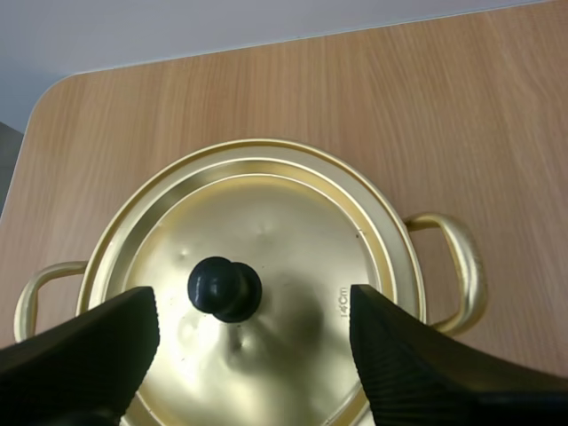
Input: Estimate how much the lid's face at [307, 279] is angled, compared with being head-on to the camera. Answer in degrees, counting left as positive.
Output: 10
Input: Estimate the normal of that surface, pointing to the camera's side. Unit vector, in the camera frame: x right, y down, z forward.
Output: [-0.24, -0.31, -0.92]
